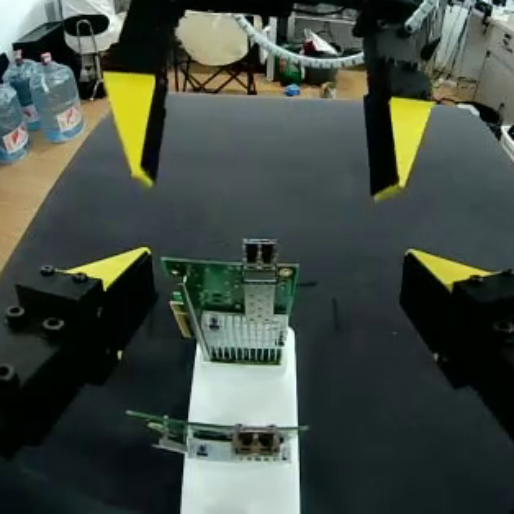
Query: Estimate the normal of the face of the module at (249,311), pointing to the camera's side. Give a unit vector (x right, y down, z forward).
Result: x=-0.05, y=0.75, z=-0.65
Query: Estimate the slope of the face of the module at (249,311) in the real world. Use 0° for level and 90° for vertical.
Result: 85°
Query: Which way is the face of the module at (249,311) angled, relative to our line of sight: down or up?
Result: down
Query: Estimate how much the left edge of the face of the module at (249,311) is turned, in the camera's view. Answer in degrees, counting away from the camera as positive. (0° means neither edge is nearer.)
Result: 7
